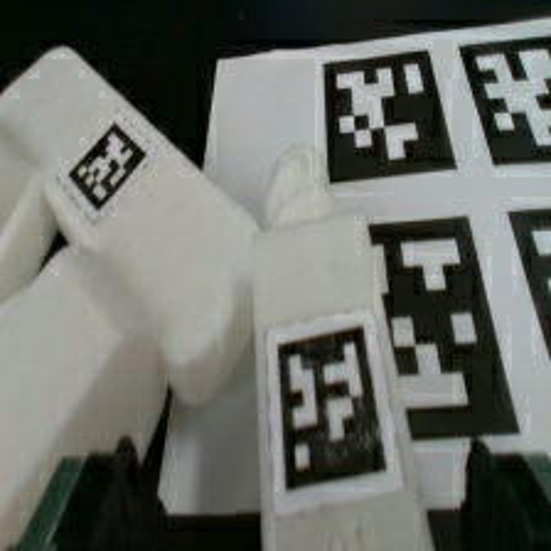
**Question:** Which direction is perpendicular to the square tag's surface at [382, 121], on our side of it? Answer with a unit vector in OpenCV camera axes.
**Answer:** (-0.10, -0.66, -0.74)

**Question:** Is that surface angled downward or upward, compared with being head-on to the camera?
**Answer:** up

